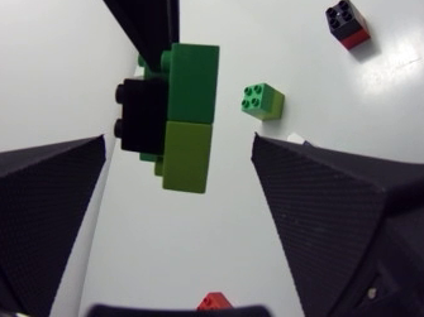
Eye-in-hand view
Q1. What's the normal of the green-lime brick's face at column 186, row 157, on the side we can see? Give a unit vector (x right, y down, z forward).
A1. (0.05, 0.37, -0.93)

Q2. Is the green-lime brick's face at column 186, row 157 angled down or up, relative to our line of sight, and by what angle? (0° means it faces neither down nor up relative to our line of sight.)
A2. Down by 22 degrees

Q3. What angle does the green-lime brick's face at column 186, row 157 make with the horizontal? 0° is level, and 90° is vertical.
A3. 65 degrees

